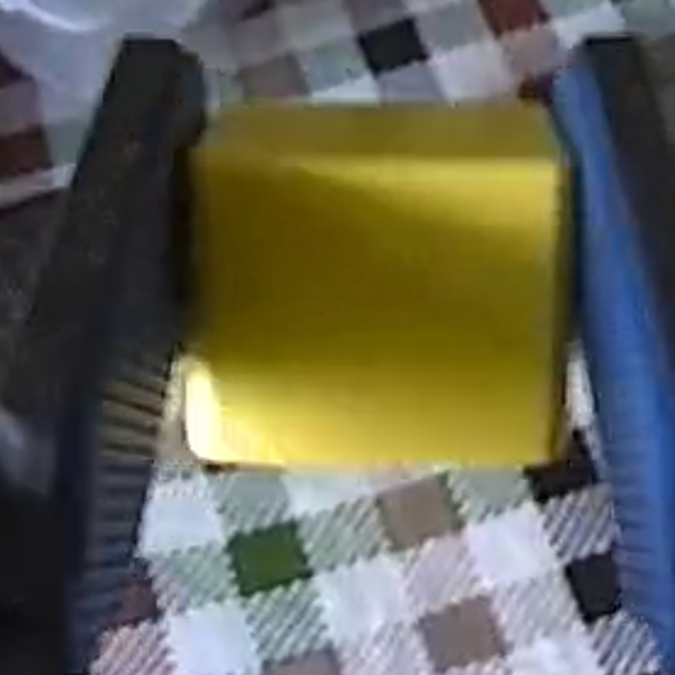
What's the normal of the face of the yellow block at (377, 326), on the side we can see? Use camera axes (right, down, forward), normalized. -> (-0.11, 0.47, -0.88)
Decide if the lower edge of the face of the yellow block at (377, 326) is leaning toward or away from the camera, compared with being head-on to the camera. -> away
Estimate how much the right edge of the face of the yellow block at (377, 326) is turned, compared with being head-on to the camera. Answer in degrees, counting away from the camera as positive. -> -6
